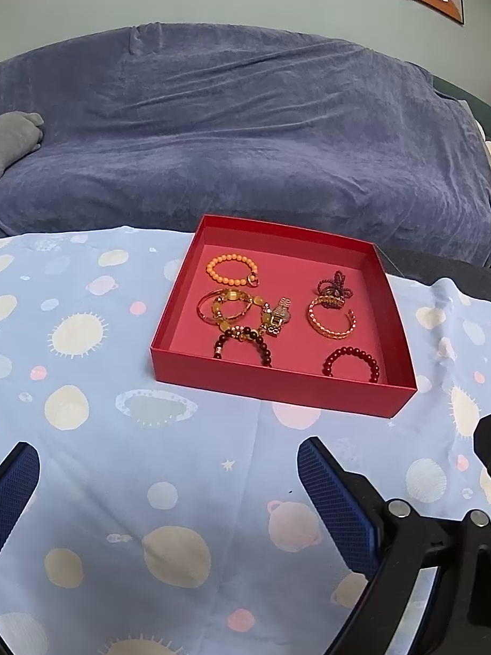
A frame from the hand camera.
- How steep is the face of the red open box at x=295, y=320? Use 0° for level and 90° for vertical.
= 0 degrees.
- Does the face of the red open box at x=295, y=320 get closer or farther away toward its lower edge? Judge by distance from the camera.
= Closer.
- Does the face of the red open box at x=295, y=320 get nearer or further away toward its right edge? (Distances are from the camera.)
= Further away.
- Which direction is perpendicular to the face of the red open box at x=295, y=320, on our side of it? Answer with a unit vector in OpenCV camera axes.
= (0.11, -0.68, -0.72)
